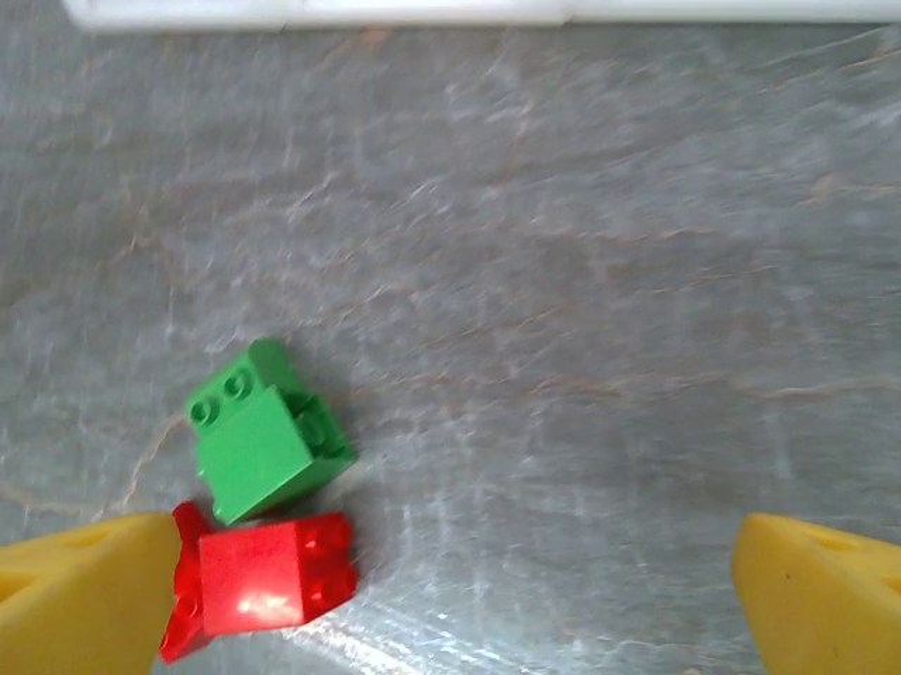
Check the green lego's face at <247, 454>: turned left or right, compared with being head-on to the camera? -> left
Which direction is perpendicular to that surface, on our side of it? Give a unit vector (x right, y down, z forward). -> x=-0.30, y=-0.18, z=-0.94
